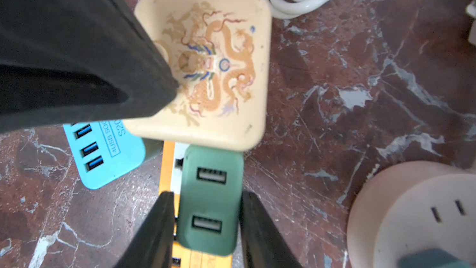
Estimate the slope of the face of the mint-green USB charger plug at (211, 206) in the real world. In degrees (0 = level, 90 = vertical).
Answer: 3 degrees
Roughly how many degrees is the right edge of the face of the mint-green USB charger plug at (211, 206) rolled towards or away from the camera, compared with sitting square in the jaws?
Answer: 7 degrees towards the camera
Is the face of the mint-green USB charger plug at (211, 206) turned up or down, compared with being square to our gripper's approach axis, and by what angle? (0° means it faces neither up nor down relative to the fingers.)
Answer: 31 degrees up
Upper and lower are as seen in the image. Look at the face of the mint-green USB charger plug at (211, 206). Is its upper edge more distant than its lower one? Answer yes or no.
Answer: no
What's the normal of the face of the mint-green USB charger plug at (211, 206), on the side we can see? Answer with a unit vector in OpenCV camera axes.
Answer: x=0.02, y=0.15, z=-0.99
